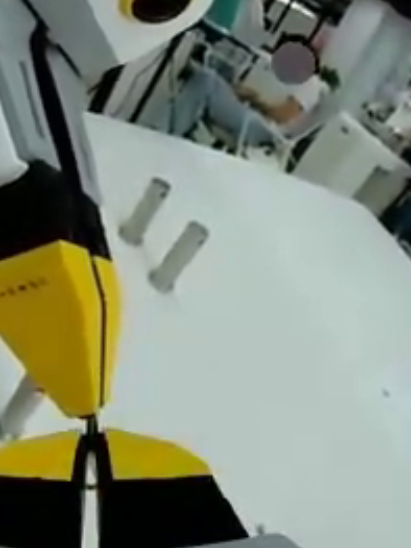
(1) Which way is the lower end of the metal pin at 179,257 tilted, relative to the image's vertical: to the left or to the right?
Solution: To the left
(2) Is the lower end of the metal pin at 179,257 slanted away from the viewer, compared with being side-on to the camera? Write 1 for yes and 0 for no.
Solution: 1
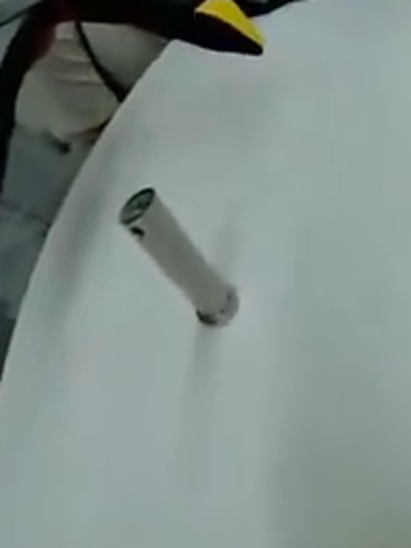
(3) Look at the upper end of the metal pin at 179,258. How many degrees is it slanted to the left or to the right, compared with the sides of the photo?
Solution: To the left by 40 degrees
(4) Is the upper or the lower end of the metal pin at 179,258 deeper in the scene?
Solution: The lower end
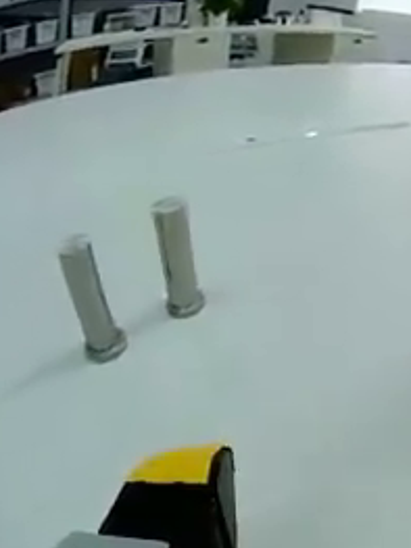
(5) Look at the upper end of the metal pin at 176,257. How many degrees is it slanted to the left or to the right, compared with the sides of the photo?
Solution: To the left by 10 degrees
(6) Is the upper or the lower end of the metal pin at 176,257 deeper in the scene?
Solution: The lower end
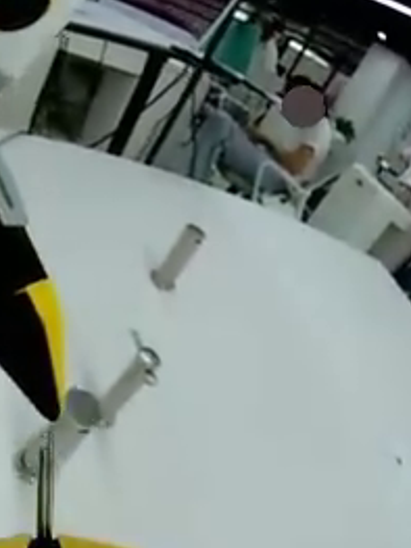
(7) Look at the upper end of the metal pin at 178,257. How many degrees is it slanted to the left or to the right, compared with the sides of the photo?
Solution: To the right by 35 degrees
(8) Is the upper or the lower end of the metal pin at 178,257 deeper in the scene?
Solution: The lower end
